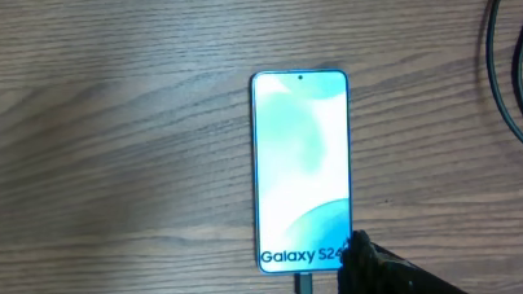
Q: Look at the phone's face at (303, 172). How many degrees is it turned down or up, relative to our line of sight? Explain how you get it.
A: Normal (right, down, forward): [0.27, 0.11, -0.96]
Result: 10 degrees down
